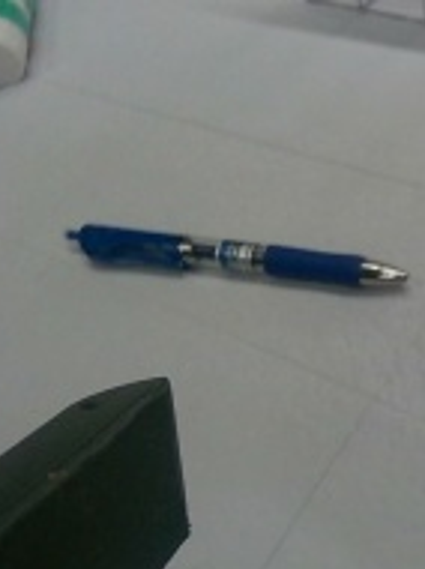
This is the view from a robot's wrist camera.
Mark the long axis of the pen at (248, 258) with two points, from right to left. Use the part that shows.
(405, 275) and (67, 239)
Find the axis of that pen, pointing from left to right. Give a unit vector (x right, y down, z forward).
(0.82, 0.09, -0.56)
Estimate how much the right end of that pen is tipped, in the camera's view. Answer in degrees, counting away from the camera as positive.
-34
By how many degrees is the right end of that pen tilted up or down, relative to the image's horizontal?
down by 6 degrees
